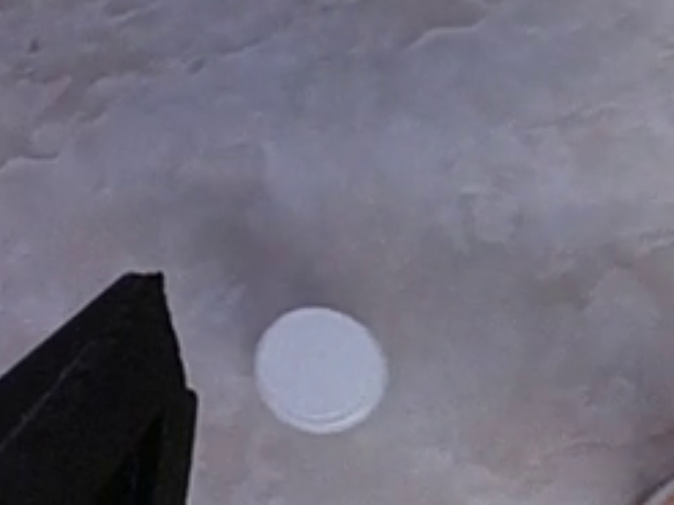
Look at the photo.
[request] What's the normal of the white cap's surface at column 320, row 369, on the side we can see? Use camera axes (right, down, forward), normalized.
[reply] (-0.06, -0.17, -0.98)
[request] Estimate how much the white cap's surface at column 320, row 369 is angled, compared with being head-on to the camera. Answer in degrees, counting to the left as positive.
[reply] 4
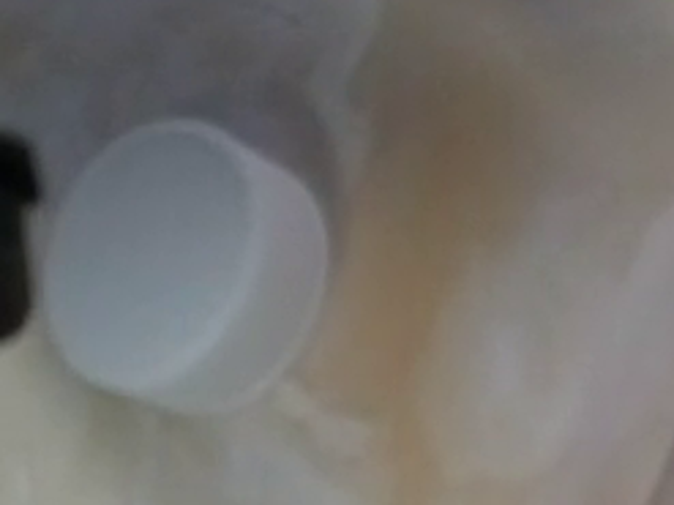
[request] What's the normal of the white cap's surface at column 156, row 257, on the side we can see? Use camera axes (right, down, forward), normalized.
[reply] (-0.53, -0.29, -0.80)
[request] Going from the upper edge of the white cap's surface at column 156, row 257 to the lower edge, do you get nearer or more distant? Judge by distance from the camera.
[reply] nearer
